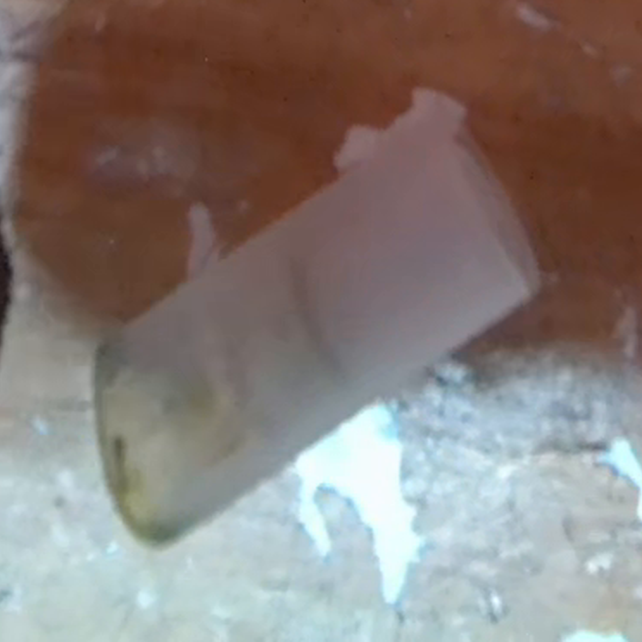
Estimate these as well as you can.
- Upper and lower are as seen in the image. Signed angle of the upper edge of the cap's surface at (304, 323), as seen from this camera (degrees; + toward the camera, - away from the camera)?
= 34
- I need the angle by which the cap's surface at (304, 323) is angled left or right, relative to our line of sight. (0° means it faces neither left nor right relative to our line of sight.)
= left by 2°
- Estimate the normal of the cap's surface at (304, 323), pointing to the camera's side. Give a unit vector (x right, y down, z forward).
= x=-0.02, y=0.56, z=-0.83
